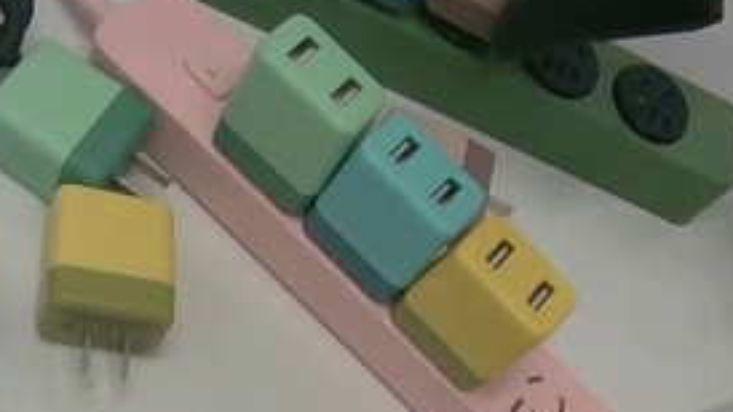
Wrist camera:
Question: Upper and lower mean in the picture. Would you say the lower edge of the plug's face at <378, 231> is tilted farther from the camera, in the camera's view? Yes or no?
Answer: yes

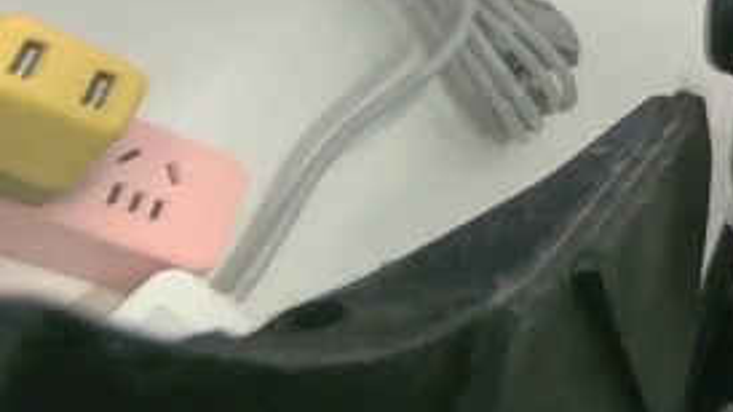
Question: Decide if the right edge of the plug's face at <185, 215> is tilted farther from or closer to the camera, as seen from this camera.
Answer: farther from the camera

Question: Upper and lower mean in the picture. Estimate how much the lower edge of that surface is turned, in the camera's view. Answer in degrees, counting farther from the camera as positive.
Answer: -27

